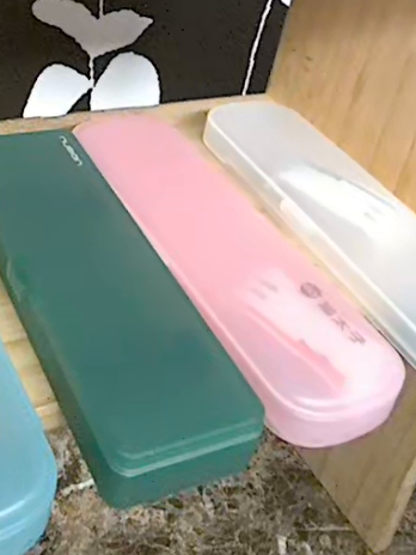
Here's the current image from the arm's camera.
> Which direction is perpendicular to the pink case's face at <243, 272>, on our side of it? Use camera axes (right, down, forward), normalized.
(0.23, -0.75, -0.62)
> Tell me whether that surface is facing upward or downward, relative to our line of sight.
Up
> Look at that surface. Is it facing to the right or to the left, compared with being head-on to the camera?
Right
